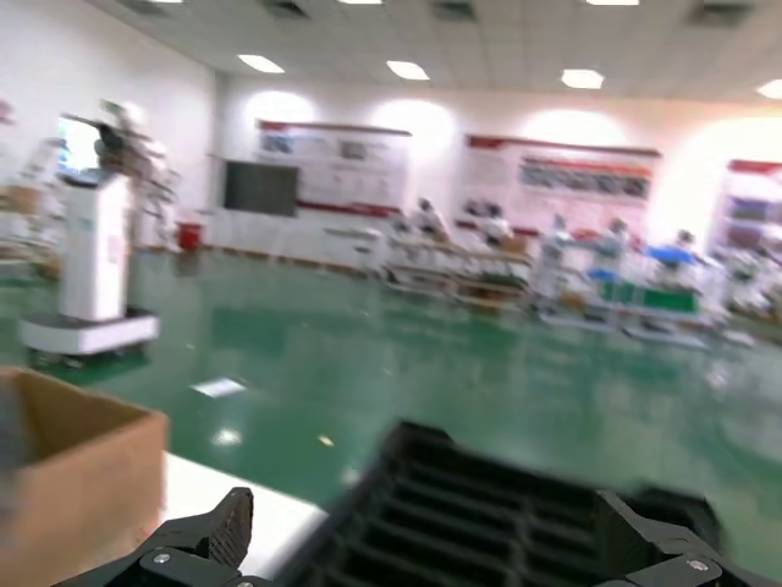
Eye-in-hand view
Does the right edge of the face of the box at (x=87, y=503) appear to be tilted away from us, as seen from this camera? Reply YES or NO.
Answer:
YES
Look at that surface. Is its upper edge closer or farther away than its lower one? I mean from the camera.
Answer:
closer
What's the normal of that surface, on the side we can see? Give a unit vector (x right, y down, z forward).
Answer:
x=0.93, y=0.17, z=-0.33
